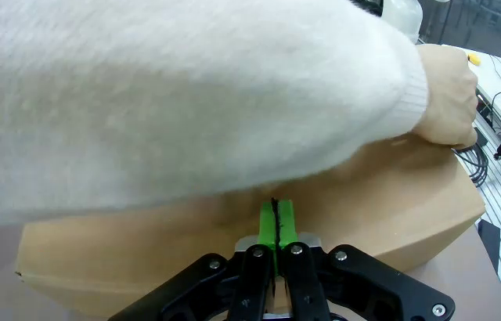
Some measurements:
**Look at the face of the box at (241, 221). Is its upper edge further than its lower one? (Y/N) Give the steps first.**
Normal (right, down, forward): [0.07, -0.61, -0.79]
Result: Y

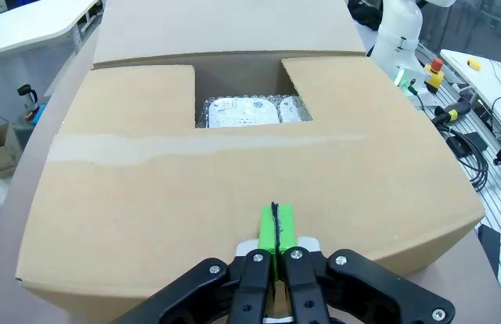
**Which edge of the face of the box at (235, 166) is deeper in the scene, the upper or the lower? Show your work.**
Normal (right, down, forward): [0.07, -0.71, -0.70]
Result: the upper edge

